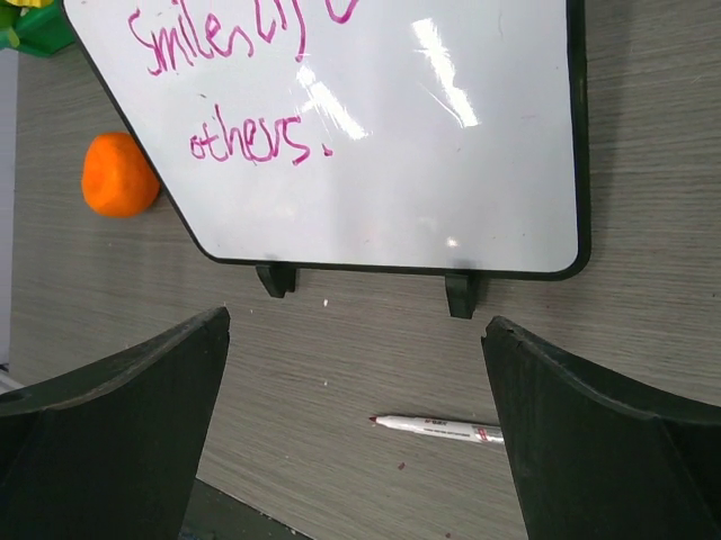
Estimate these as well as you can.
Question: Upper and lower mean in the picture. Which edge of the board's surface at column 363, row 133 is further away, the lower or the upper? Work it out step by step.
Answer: Normal (right, down, forward): x=-0.45, y=0.60, z=-0.65
Result: lower

